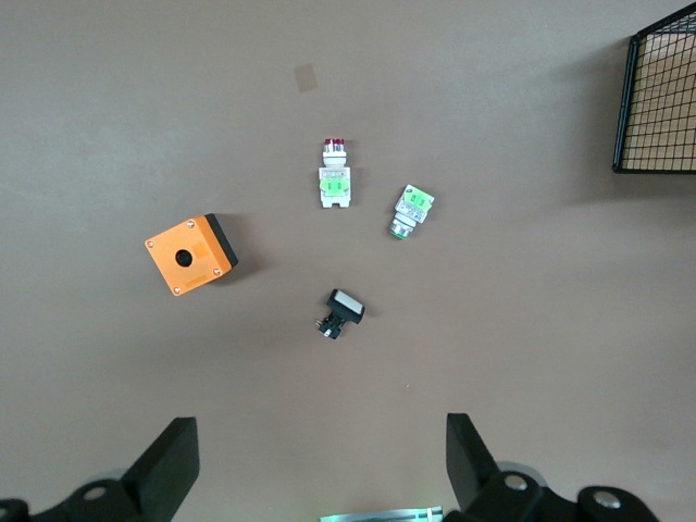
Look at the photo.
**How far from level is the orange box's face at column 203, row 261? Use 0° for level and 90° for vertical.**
1°

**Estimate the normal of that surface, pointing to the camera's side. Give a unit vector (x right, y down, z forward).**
(-0.05, 0.21, -0.98)

